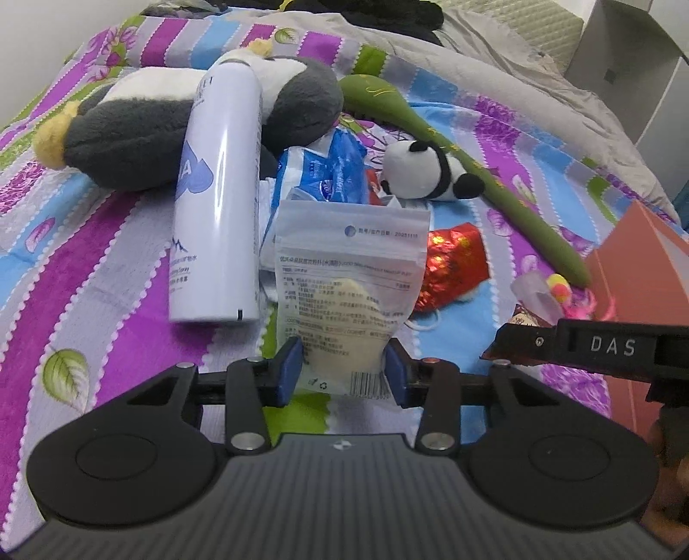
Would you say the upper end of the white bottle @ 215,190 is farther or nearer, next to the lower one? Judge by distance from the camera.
farther
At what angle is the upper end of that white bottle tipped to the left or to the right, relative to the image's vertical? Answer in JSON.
{"direction": "right", "degrees": 5}
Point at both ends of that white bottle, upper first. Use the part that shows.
233,60 and 211,321
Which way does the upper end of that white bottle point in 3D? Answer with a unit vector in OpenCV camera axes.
(-0.09, -0.97, 0.21)
